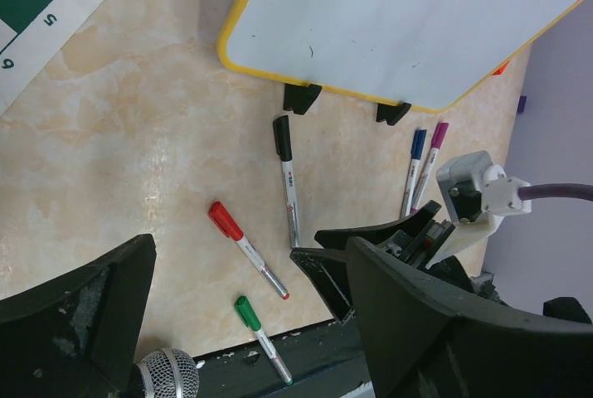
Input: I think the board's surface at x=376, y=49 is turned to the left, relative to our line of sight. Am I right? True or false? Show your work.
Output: Normal (right, down, forward): (0.40, 0.84, -0.37)
Result: false
